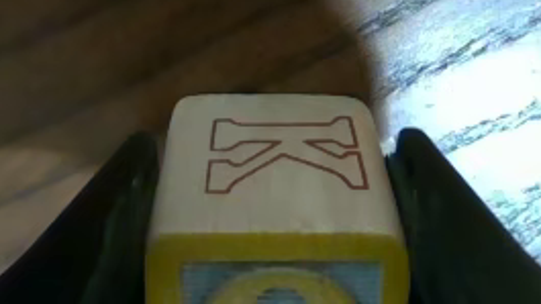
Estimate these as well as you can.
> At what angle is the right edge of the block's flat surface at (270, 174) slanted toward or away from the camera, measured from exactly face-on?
2 degrees away
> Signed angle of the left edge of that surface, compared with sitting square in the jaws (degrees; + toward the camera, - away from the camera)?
1
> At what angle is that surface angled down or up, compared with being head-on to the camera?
53 degrees up
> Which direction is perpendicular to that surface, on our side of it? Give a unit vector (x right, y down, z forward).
[0.03, -0.81, -0.58]
